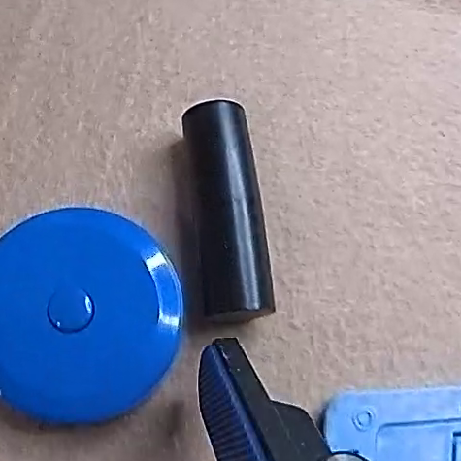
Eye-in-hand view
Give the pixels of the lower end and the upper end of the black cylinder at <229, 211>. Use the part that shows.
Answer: <242, 323> and <212, 99>
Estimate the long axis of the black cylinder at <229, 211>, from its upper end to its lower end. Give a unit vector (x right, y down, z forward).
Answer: (0.13, 0.96, -0.27)
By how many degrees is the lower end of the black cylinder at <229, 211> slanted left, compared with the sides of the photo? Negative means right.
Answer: -8
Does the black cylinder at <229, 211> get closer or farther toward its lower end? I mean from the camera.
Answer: Closer
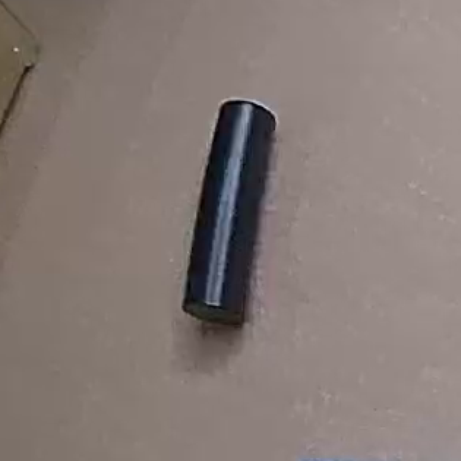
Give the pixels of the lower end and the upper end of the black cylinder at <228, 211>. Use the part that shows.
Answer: <213, 322> and <251, 102>
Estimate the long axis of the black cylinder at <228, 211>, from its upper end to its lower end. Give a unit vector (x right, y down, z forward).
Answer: (-0.18, 0.92, -0.34)
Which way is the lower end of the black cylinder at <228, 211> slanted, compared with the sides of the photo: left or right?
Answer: Left
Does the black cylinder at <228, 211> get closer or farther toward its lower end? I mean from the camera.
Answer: Closer
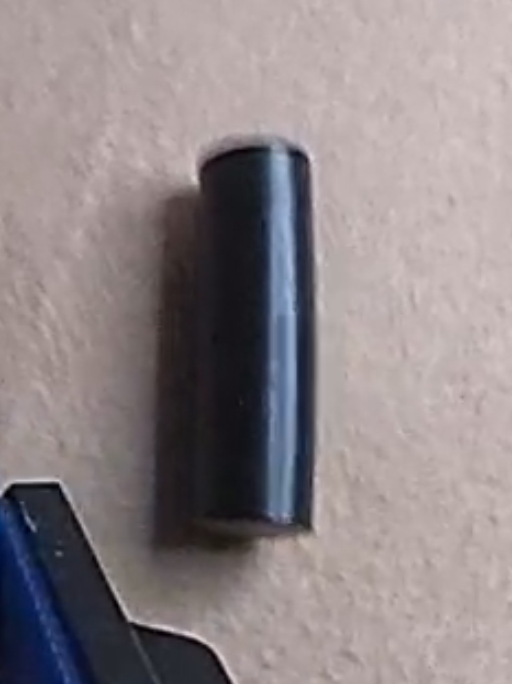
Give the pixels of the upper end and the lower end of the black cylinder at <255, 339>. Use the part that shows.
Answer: <251, 141> and <252, 536>
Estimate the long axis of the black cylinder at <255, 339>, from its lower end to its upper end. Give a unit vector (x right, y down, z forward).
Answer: (-0.01, -0.97, 0.25)
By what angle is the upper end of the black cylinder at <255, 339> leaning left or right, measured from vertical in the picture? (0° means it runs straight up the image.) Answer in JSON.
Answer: {"direction": "none", "degrees": 0}
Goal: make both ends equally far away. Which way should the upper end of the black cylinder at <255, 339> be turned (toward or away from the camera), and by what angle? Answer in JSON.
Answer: {"turn": "toward", "degrees": 15}
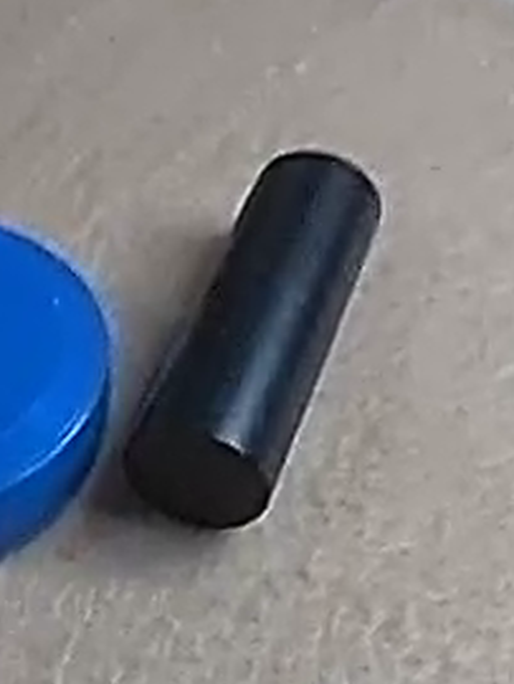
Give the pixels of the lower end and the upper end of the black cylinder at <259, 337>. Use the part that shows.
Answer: <182, 519> and <338, 157>
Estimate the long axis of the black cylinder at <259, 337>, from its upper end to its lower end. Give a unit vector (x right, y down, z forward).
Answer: (-0.29, 0.70, -0.66)
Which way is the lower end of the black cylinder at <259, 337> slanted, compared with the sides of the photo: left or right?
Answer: Left
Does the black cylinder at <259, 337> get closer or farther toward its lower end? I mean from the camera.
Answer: Closer
